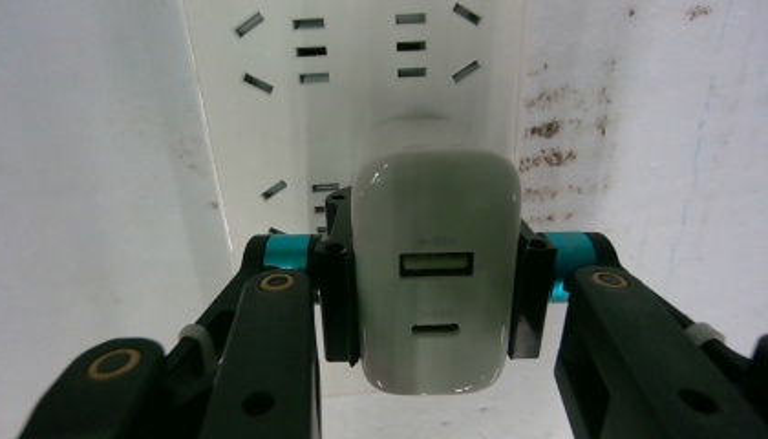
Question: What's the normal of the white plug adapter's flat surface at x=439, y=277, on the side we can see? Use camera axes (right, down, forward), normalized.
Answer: (0.05, 0.31, -0.95)

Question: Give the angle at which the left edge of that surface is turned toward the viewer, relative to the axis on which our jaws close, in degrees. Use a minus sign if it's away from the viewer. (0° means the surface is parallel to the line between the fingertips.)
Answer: 2

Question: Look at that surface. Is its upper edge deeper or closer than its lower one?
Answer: Closer

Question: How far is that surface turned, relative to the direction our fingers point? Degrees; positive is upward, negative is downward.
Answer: 0

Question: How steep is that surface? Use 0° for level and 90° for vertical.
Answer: 4°

